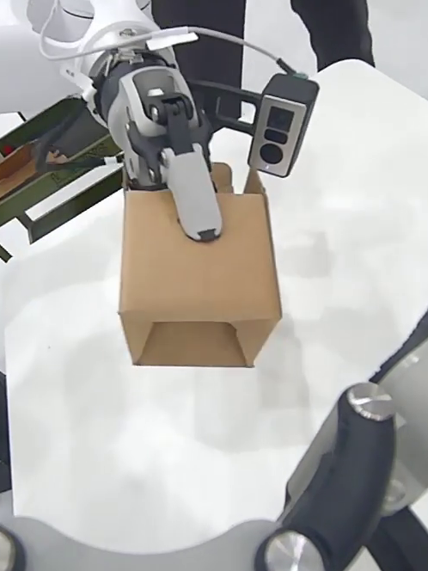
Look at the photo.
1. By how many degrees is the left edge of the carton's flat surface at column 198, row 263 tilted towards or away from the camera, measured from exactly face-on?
6° towards
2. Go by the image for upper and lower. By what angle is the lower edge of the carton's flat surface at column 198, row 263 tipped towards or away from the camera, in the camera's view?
28° towards
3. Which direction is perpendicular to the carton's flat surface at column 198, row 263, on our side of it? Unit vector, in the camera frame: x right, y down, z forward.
[0.12, -0.41, -0.90]
